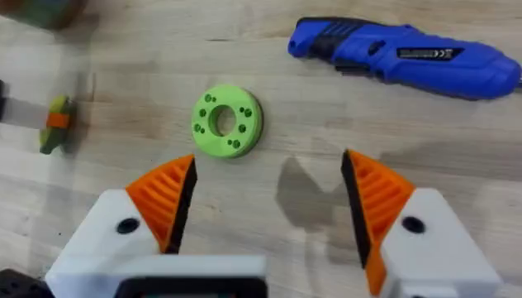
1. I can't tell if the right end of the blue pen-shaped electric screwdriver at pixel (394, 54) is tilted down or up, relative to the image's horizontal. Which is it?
down
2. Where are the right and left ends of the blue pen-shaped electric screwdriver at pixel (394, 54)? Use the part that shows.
(519, 85) and (292, 28)
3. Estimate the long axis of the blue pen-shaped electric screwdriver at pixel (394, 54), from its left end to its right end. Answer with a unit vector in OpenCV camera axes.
[0.85, 0.37, -0.38]
